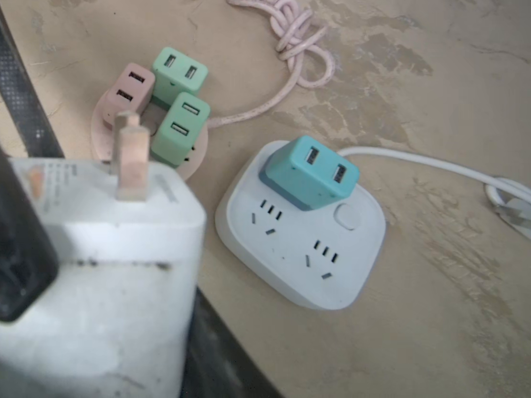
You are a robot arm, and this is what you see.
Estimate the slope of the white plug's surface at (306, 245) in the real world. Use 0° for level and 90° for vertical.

1°.

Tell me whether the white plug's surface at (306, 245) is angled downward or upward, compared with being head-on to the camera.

Up.

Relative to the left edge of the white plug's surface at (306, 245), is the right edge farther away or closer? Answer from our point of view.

Farther away.

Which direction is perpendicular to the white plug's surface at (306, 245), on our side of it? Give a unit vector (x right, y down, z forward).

(0.43, -0.25, -0.87)

